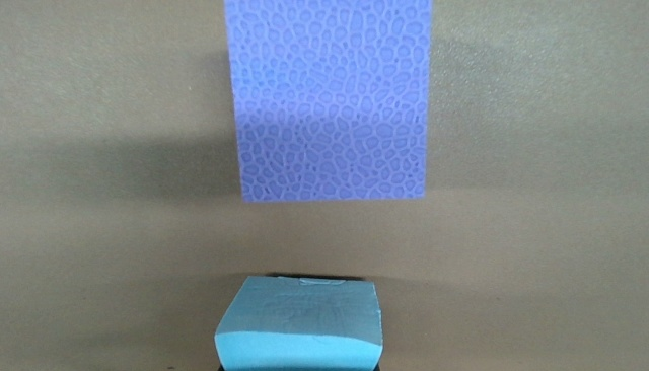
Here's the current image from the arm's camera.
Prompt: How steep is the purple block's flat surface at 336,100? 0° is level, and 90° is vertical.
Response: 3 deg

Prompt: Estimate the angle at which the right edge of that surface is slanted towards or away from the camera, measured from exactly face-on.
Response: Away from the camera by 2 deg

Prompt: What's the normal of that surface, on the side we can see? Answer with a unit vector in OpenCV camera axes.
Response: (0.01, 0.17, -0.99)

